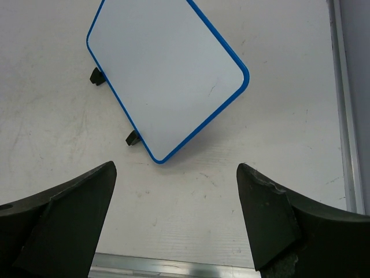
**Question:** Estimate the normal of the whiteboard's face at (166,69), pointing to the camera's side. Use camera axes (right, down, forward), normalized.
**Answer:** [-0.60, 0.15, -0.78]

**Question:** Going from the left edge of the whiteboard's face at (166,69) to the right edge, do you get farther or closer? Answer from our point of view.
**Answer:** Closer

